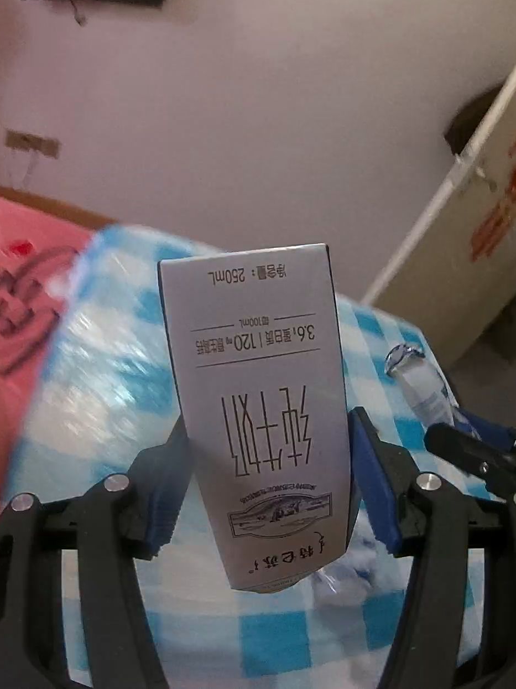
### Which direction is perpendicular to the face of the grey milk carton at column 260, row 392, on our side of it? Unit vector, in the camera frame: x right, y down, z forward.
[0.13, 0.12, -0.99]

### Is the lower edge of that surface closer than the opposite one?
no

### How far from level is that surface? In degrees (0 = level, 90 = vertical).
54 degrees

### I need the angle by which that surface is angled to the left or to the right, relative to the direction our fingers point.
right by 9 degrees

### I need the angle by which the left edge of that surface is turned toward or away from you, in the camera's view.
toward by 8 degrees

